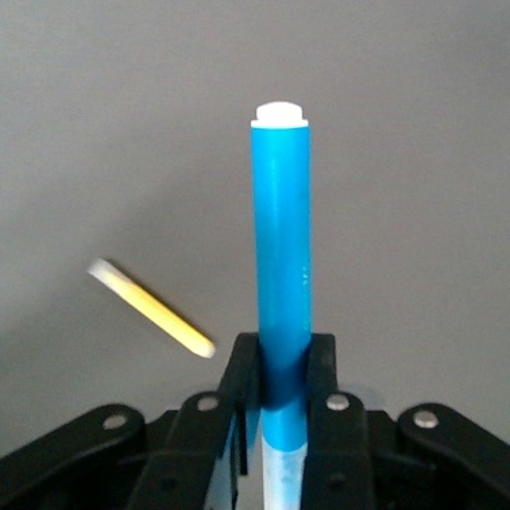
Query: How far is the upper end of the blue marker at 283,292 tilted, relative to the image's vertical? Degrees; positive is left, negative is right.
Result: 1
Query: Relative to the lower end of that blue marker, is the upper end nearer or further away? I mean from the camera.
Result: Nearer.
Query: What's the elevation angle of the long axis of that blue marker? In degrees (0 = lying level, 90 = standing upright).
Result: 12°.
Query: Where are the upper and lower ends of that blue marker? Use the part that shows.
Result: 281,103 and 286,509
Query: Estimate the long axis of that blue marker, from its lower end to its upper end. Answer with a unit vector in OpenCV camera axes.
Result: [-0.03, -0.93, -0.36]
